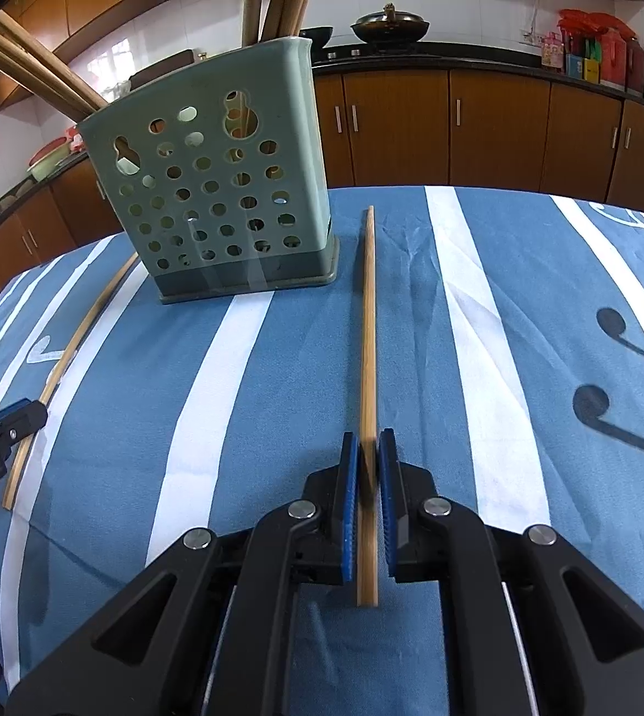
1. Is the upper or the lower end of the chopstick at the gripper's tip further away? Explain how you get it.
Ends: upper (x=370, y=206); lower (x=366, y=606)
Axis, lower to upper (right, down, forward): x=0.10, y=-0.76, z=0.64
Result: upper
